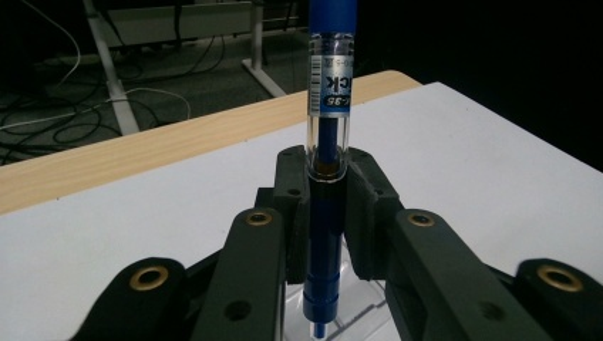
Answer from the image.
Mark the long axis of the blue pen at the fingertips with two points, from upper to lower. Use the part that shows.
(334, 0) and (320, 339)
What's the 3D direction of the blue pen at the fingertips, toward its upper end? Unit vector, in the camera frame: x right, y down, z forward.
(0.02, -0.97, -0.25)
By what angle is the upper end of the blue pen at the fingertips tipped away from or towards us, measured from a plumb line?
Away by 27 deg
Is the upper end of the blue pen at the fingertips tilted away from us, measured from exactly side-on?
No
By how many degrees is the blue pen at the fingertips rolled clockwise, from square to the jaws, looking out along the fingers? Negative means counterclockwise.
1
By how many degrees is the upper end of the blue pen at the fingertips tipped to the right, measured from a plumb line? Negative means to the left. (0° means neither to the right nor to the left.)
-14
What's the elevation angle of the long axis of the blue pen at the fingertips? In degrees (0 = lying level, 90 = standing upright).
61 deg
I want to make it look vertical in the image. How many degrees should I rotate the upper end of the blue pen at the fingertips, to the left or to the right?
Turn it left by 2 deg
